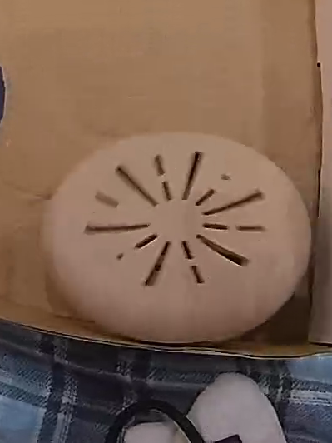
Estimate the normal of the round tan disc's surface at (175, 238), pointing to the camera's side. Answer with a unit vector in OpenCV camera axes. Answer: x=-0.08, y=-0.42, z=-0.90
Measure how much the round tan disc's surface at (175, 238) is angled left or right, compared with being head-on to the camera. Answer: 4° left
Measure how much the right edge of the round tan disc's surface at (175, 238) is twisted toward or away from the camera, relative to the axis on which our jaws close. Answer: 4° toward the camera
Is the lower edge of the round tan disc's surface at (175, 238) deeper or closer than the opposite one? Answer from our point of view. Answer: closer
